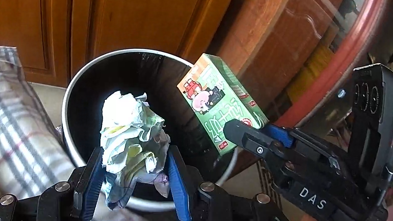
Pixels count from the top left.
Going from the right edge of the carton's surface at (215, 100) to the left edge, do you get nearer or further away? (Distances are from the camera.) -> Further away.
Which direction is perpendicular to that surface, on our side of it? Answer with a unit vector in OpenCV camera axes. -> x=-0.58, y=0.13, z=-0.81
